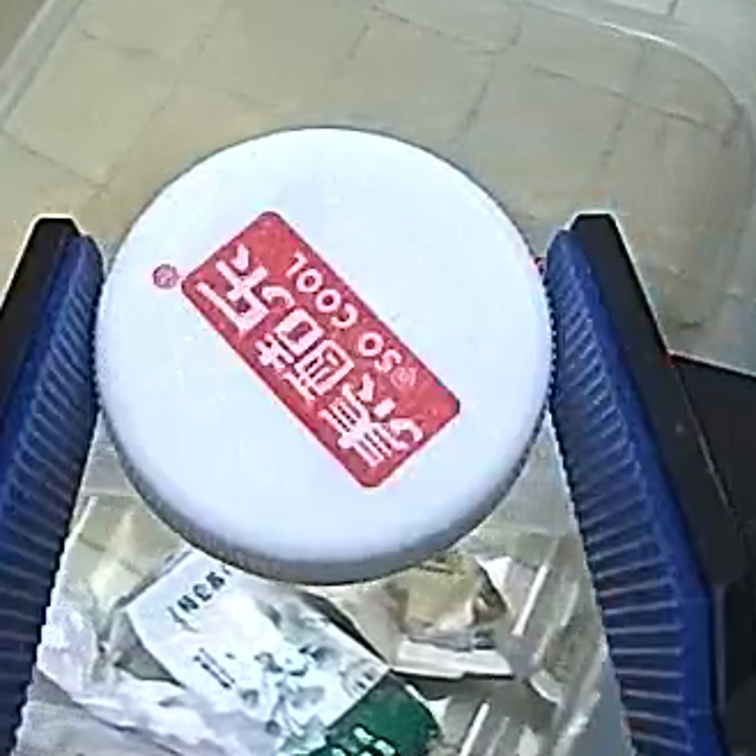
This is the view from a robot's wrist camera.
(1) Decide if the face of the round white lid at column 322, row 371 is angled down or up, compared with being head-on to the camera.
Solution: up
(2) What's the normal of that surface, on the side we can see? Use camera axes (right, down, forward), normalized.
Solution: [0.02, -0.23, -0.97]
